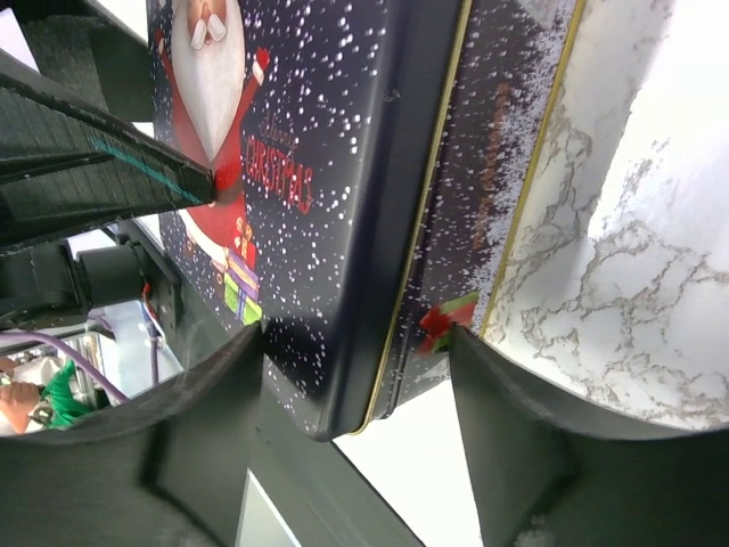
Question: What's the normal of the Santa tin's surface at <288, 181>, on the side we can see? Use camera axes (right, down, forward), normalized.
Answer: [-0.77, 0.17, -0.61]

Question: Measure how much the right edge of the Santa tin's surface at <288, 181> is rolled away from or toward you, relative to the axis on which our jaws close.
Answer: 51 deg toward me

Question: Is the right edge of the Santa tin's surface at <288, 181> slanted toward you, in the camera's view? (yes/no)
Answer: Yes

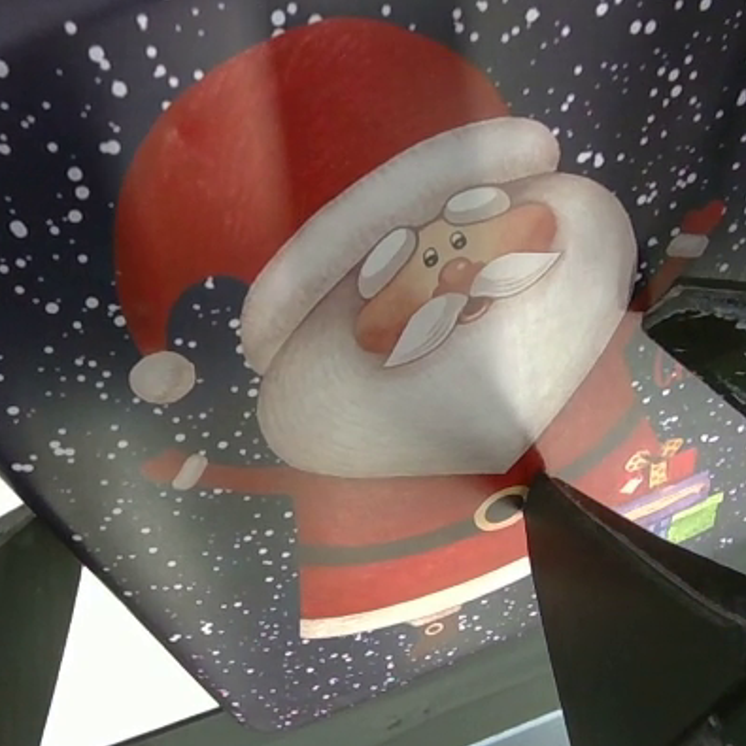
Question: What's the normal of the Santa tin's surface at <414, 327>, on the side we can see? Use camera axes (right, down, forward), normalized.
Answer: [0.38, 0.57, -0.73]

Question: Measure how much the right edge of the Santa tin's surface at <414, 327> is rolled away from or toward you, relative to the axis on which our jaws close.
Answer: 18 deg away from me

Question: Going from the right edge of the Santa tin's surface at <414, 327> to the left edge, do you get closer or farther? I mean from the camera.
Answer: Closer

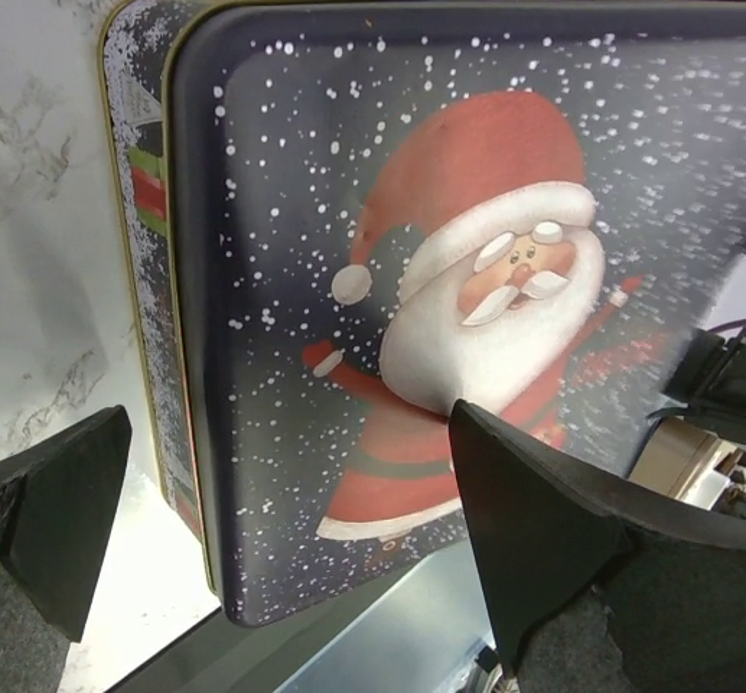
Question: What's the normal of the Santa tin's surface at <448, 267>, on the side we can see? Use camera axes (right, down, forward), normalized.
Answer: [0.52, 0.51, -0.69]

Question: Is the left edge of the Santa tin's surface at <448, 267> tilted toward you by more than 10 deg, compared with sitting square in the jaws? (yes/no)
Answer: Yes

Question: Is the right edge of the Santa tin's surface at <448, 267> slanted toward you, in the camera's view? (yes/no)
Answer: No

